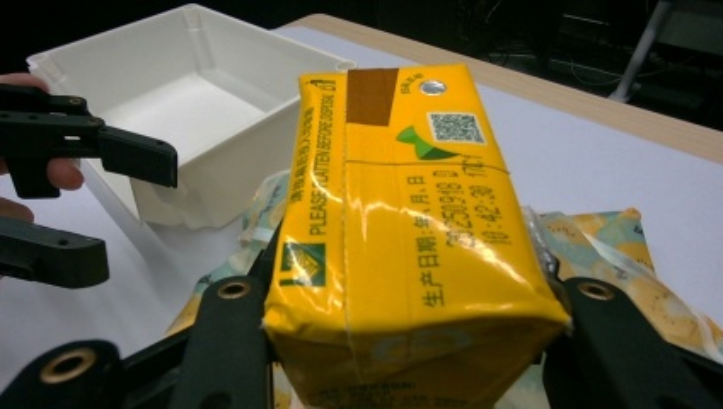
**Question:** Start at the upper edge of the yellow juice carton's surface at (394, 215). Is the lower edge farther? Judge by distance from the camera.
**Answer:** nope

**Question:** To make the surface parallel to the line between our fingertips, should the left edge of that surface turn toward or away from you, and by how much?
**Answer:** turn it 4 degrees toward me

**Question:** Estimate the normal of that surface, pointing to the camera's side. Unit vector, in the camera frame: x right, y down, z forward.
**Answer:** x=-0.07, y=-0.62, z=-0.78

